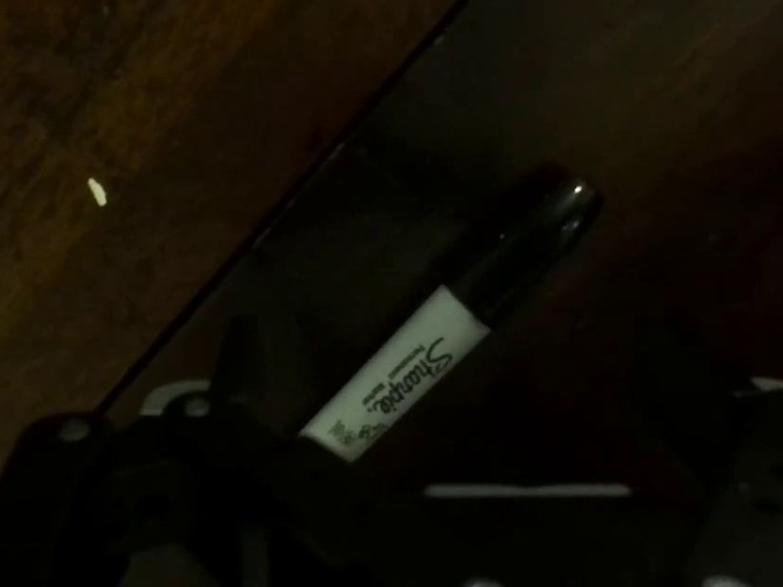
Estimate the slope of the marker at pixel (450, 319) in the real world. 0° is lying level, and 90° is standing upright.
2°
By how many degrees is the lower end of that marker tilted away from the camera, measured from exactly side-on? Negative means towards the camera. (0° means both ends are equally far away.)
7
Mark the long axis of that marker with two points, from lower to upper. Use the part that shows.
(325, 458) and (579, 176)
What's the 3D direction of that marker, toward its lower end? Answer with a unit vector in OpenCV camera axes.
[-0.65, 0.75, 0.15]
